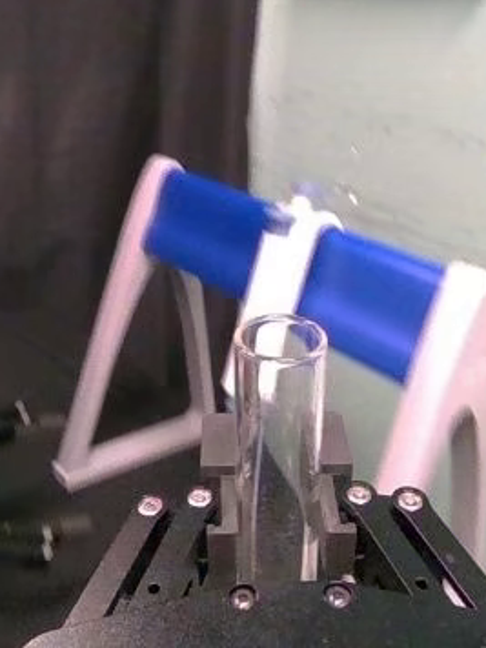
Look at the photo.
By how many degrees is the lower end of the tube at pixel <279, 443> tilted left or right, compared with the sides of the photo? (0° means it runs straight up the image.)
2 degrees left.

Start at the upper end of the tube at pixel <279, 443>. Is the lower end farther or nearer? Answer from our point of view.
Farther.

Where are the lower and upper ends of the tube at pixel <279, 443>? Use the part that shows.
<274, 585> and <283, 315>

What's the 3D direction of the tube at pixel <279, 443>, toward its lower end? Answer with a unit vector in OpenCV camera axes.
x=-0.03, y=0.95, z=0.30

